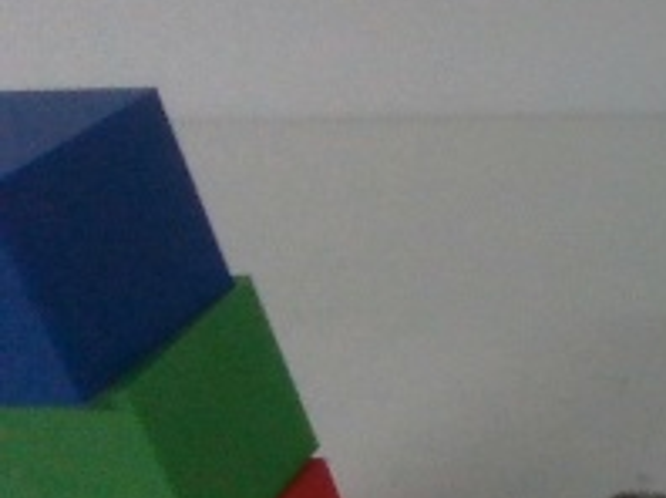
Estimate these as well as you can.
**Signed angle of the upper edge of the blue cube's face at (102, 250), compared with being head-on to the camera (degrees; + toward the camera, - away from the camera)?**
5

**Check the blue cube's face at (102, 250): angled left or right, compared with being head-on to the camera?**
Right.

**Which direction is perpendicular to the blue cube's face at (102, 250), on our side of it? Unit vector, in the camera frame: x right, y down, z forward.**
x=0.79, y=0.06, z=-0.61

